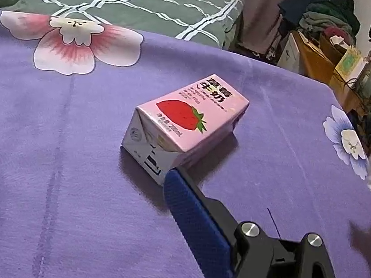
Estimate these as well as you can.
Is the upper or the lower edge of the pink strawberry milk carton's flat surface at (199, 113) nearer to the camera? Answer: lower
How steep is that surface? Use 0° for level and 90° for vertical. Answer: 2°
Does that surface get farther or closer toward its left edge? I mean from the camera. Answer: closer
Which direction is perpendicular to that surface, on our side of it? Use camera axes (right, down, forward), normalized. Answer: [0.44, -0.66, -0.61]
